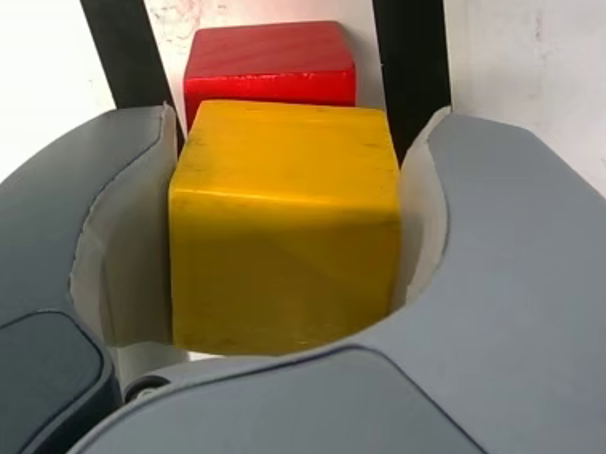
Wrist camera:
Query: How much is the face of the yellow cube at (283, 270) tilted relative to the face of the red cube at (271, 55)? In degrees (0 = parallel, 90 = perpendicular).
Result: 83 degrees
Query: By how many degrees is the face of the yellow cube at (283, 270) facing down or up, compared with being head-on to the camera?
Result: Down by 32 degrees
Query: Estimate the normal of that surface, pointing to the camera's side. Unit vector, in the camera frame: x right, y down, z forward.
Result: [0.02, 0.47, -0.88]
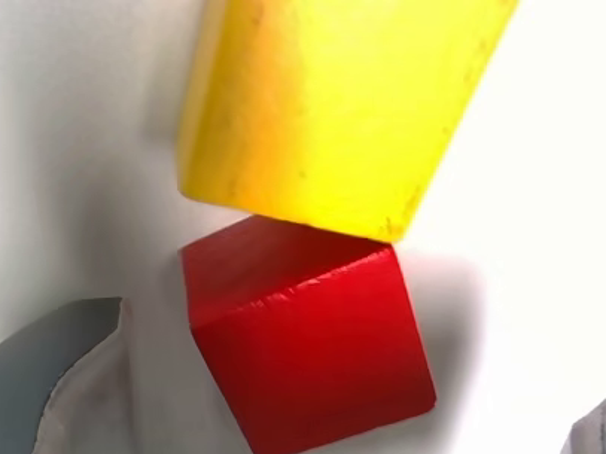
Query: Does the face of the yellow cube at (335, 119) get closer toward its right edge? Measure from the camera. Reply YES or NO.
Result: NO
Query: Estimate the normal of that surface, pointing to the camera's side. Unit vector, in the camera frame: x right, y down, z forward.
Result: [0.18, 0.34, -0.92]
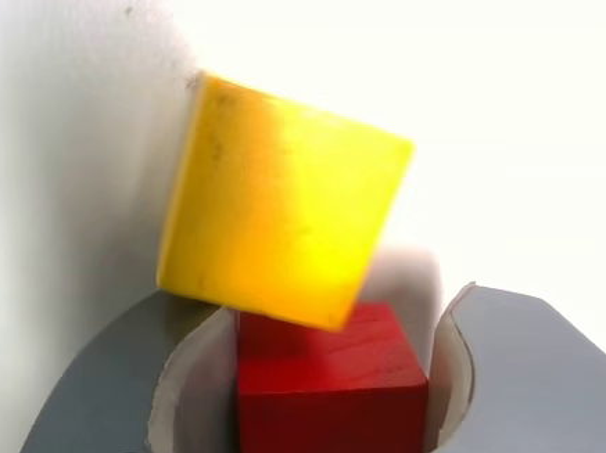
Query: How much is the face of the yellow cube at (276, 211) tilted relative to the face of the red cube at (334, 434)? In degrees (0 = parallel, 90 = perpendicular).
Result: 6 degrees
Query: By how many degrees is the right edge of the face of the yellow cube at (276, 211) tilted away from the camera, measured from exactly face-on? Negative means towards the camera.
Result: 8
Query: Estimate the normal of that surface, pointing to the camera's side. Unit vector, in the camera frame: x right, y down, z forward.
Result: [0.18, 0.25, -0.95]
